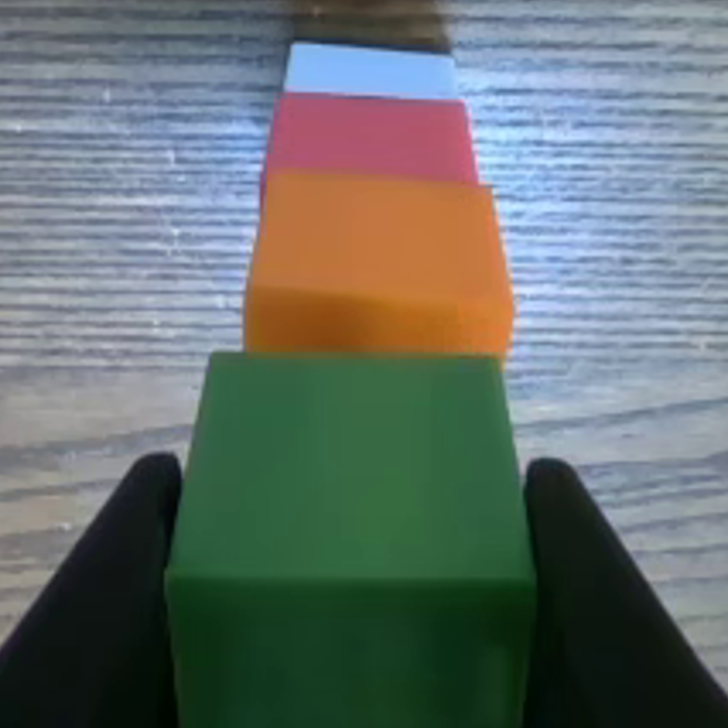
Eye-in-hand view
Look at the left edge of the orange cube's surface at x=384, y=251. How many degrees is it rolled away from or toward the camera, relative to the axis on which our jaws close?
Toward by 3 deg
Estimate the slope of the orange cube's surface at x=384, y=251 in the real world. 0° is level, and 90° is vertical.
83 deg
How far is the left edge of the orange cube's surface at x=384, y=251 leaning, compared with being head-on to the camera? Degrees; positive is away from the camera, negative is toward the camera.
-2
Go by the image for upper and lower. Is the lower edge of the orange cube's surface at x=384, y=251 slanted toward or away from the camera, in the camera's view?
Toward
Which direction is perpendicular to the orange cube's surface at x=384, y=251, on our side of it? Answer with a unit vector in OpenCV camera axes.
(0.01, -0.74, -0.68)
